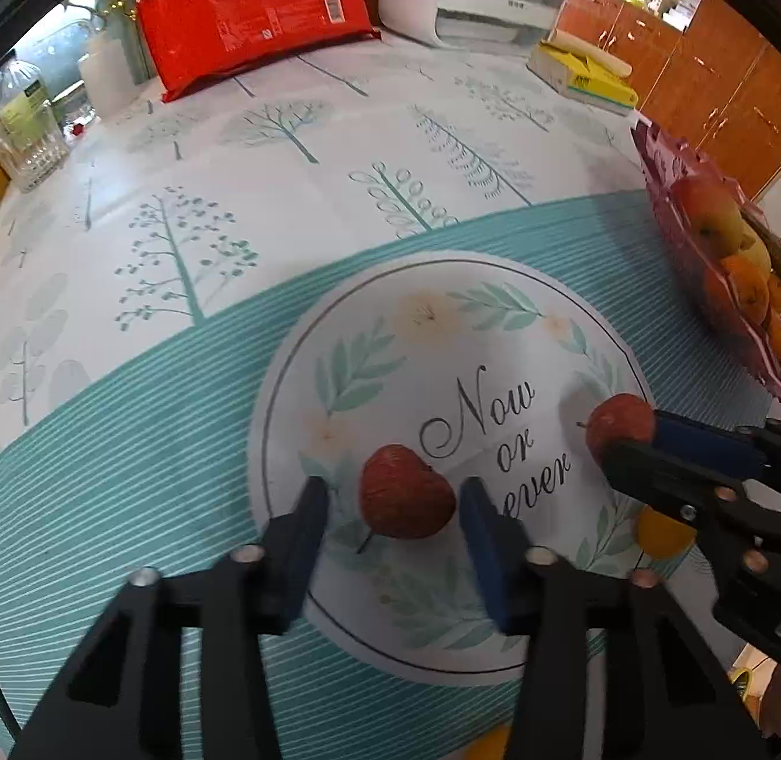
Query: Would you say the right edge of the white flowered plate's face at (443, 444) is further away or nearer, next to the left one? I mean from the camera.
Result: Further away.
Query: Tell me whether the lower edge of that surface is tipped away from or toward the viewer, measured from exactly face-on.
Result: Toward.
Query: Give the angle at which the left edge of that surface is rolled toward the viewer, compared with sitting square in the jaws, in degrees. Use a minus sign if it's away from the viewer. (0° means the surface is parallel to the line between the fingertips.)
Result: 4
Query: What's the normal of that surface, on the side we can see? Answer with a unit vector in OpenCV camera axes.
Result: [0.09, -0.36, -0.93]
